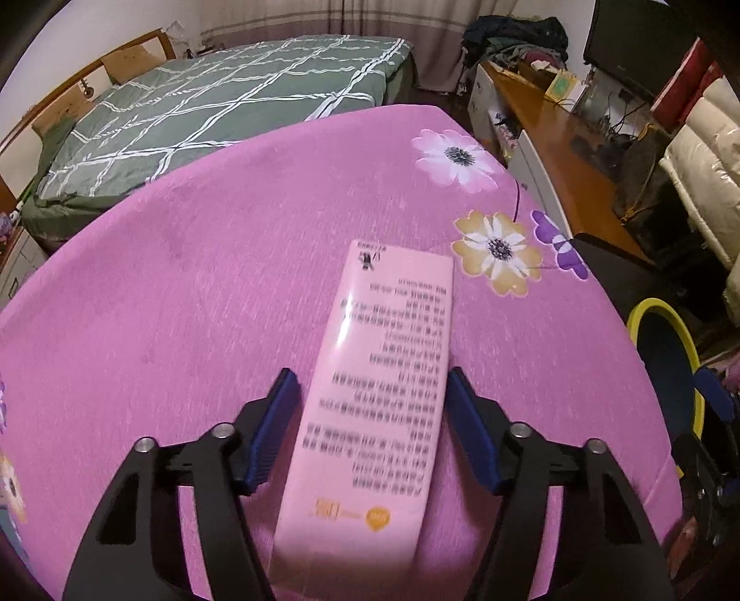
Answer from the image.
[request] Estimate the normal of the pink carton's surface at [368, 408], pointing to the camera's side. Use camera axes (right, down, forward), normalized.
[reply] (0.08, -0.46, -0.88)
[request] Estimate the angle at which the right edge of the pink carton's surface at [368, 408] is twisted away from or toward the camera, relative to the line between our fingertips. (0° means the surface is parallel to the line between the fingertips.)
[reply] away by 3°
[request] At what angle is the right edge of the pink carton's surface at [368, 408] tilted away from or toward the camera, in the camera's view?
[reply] away by 5°
